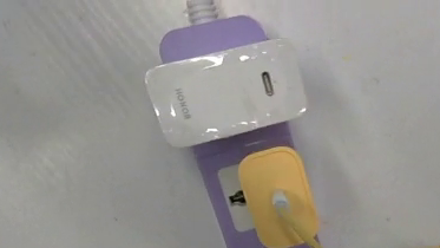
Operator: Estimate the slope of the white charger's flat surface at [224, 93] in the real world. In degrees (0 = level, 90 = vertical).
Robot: 2°
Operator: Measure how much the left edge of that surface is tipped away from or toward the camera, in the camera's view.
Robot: toward by 3°
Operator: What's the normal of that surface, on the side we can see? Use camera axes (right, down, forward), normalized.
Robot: [0.03, 0.01, -1.00]
